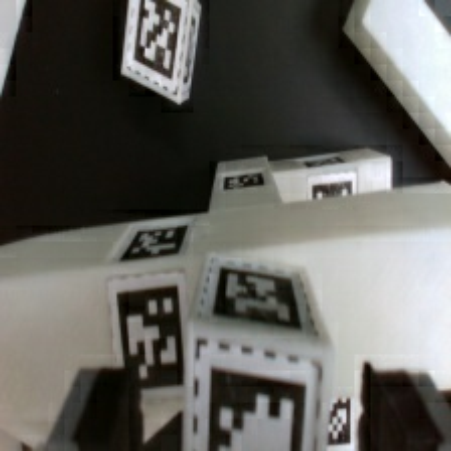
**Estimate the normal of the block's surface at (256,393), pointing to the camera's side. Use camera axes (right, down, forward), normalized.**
x=-0.05, y=0.22, z=-0.98

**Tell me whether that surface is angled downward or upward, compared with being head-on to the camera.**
down

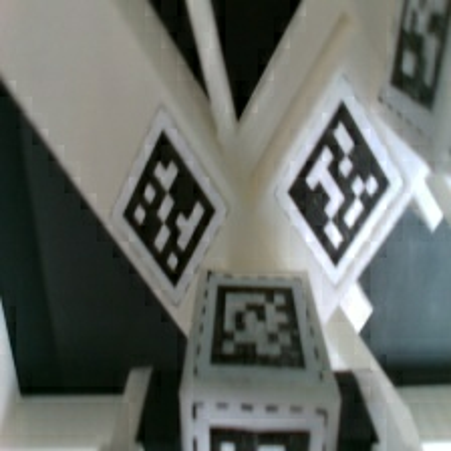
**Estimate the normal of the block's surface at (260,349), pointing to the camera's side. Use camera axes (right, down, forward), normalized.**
x=-0.01, y=-0.90, z=-0.43

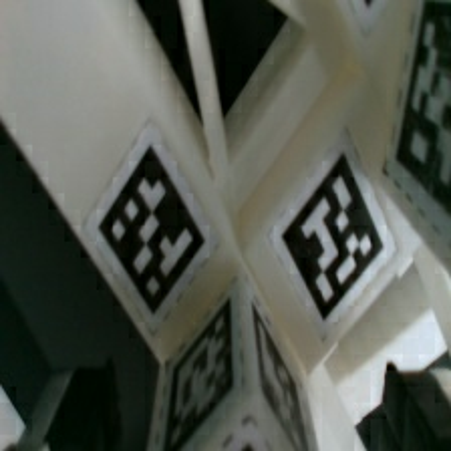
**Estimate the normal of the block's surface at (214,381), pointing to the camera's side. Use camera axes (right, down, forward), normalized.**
x=-0.61, y=-0.74, z=-0.31

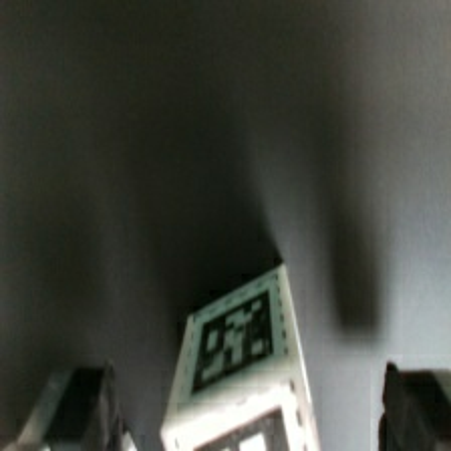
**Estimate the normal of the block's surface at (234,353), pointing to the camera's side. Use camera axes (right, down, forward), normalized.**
x=-0.34, y=-0.91, z=-0.25

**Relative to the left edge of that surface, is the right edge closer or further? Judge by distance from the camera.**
closer

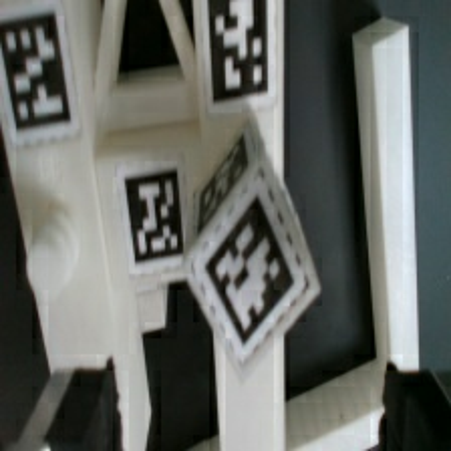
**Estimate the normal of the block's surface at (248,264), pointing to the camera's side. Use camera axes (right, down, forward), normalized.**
x=0.02, y=0.39, z=-0.92

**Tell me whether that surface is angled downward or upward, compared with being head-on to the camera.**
down

